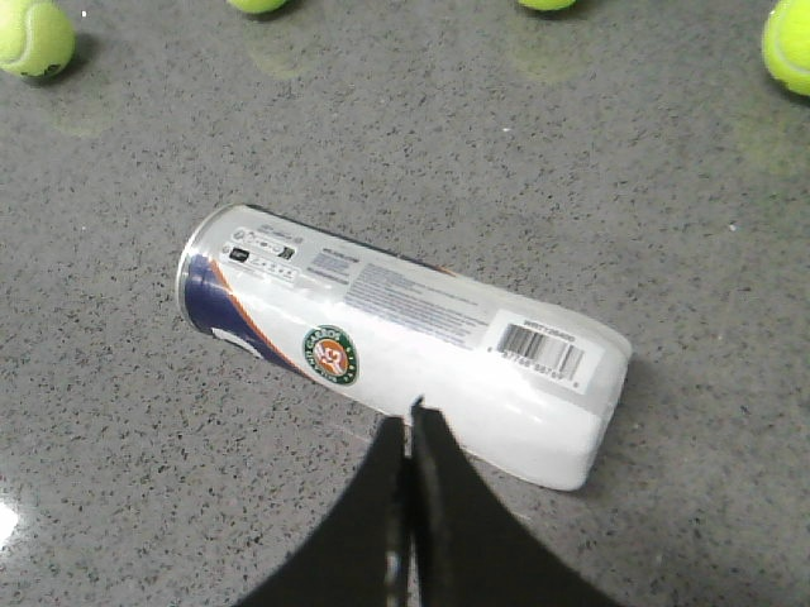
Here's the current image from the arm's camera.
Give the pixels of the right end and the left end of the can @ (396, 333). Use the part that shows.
(610, 419) and (184, 249)
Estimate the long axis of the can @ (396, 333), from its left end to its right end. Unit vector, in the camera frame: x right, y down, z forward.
(0.88, 0.33, -0.35)
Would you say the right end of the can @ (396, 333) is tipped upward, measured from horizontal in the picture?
No
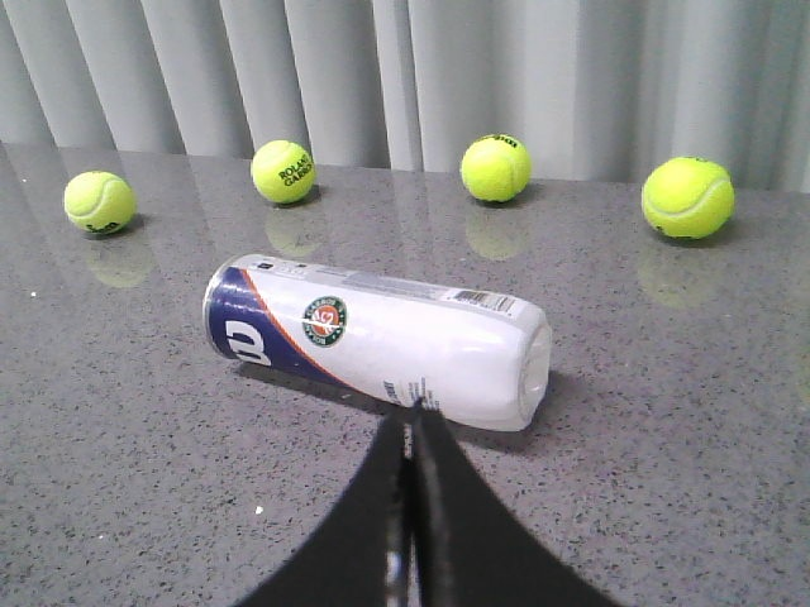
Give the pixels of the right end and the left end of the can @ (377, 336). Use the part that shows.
(548, 376) and (205, 295)
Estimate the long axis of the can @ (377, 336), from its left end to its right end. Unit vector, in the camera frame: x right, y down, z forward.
(0.88, 0.18, -0.44)
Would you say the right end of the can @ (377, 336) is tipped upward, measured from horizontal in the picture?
No
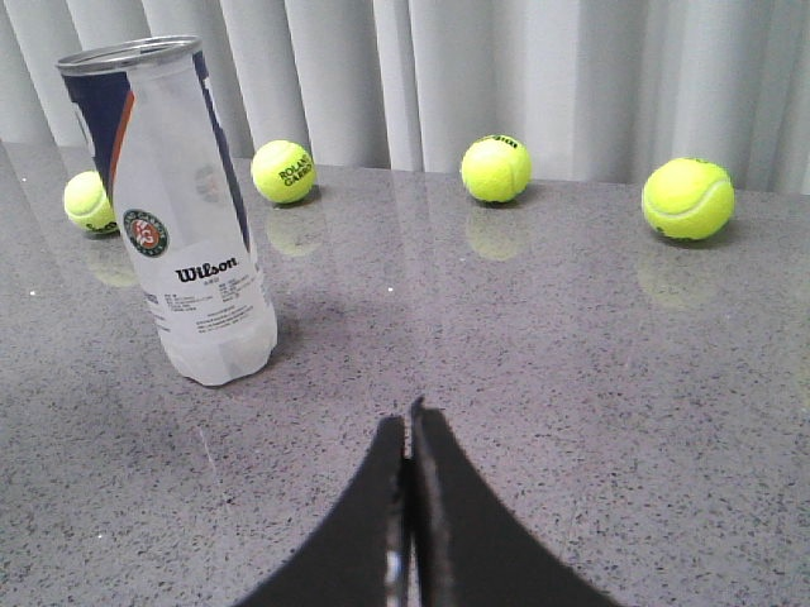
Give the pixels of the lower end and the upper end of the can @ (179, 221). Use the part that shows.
(231, 380) and (121, 42)
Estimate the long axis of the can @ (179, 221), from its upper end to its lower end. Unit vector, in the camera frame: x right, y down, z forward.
(0.10, 0.83, 0.55)
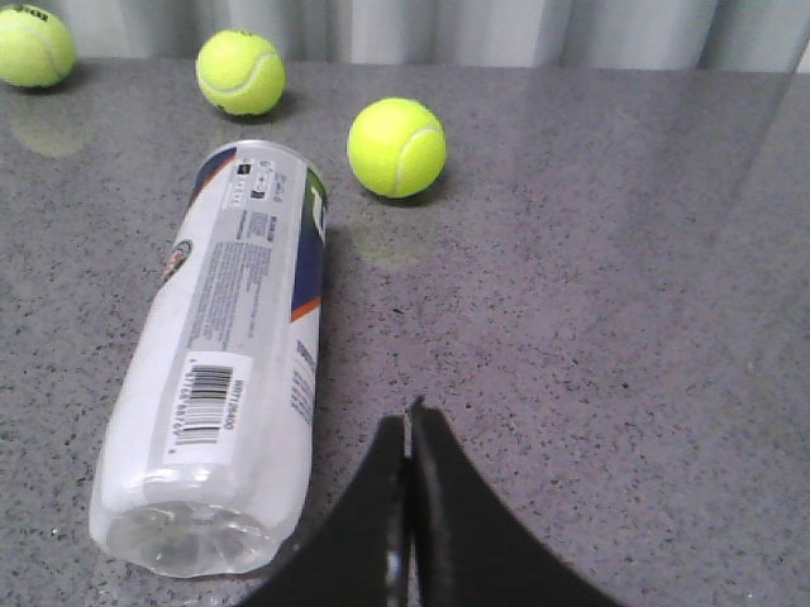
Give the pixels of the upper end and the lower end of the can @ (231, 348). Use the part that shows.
(271, 142) and (185, 577)
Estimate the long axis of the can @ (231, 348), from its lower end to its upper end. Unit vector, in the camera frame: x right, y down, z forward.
(-0.04, -0.73, 0.68)
